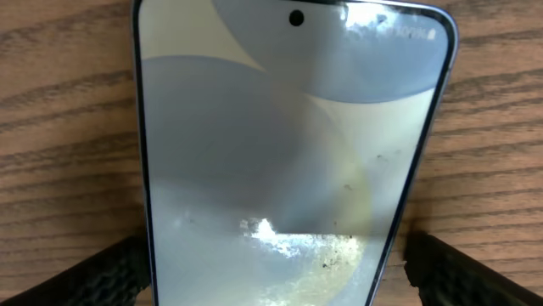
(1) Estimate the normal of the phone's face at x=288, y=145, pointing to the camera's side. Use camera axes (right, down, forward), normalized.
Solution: [0.00, 0.39, -0.92]
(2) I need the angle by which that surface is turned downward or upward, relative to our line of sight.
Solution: 21° down
